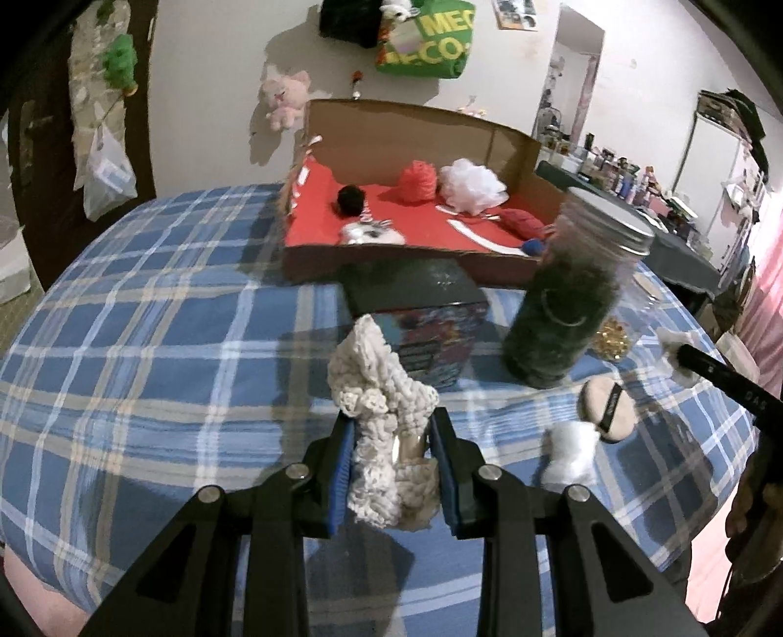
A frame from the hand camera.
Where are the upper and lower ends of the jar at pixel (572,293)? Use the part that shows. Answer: (611,200) and (523,381)
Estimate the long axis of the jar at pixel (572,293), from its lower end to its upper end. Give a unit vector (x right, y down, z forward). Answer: x=0.10, y=-0.77, z=-0.63
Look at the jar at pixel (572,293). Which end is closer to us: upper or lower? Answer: the upper end
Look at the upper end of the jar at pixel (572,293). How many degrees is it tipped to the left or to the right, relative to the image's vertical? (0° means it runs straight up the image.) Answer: to the right by 26 deg
